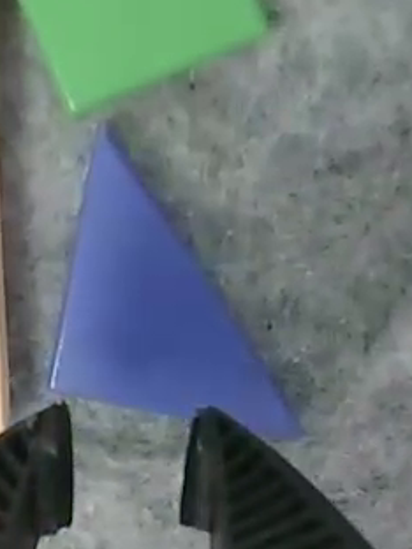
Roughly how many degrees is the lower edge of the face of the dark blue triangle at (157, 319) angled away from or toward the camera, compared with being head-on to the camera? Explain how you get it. Normal (right, down, forward): [0.08, 0.26, -0.96]
Result: away by 18 degrees
